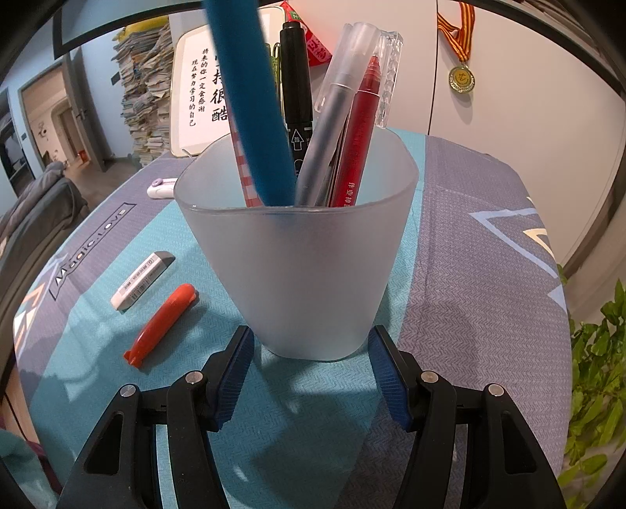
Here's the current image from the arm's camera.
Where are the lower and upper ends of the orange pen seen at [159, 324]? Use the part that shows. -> [129, 364] and [192, 285]
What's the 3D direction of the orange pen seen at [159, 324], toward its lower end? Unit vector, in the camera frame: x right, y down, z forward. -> [-0.47, 0.66, -0.59]
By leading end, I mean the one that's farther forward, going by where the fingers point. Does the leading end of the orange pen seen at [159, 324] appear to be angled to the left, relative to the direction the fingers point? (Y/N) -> N
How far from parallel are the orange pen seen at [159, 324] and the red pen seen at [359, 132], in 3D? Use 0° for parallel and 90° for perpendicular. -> 67°
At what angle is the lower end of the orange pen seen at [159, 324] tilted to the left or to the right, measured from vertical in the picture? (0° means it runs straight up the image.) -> Left by 39°
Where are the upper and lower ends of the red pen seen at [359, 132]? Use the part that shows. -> [376, 56] and [340, 209]
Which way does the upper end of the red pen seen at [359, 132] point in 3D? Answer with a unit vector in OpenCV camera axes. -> [0.20, -0.87, -0.45]
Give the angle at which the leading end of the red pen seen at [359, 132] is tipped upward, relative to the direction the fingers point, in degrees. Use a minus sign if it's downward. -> -74
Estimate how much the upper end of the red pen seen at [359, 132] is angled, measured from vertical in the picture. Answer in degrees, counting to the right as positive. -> 13
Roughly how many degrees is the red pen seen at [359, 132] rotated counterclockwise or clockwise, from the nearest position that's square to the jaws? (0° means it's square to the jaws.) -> CW by 11°
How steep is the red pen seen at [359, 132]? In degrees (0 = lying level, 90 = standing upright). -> 65°
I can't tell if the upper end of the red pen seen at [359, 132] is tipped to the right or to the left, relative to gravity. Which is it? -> Right
